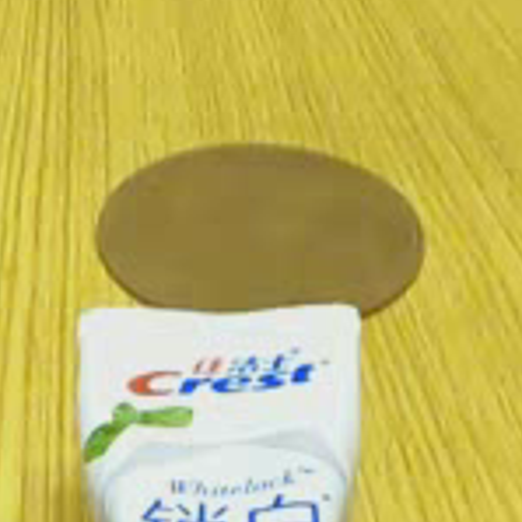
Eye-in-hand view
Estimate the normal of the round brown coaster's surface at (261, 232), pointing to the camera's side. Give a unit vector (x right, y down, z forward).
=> (0.04, -0.77, -0.64)
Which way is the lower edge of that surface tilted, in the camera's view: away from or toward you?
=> toward me
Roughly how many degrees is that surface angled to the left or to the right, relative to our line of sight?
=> to the right by 3°
